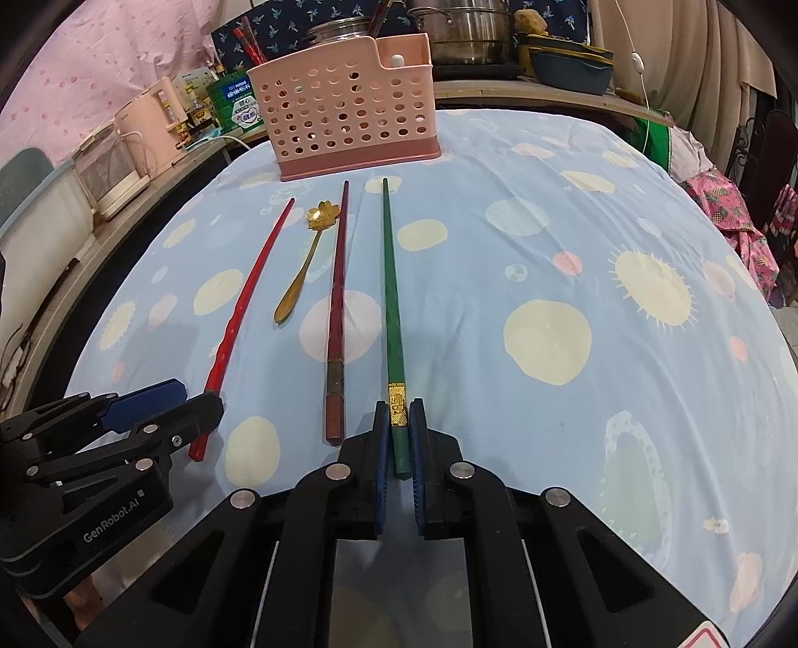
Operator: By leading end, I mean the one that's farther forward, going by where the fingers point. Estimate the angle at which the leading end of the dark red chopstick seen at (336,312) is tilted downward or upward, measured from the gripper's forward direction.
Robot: up by 37°
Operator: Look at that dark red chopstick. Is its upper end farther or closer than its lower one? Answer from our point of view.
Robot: farther
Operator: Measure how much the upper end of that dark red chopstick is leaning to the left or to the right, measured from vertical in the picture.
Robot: right by 2°
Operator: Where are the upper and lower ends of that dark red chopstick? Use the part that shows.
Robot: (346,181) and (335,445)
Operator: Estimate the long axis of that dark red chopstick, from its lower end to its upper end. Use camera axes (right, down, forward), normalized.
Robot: [-0.10, -0.77, 0.64]
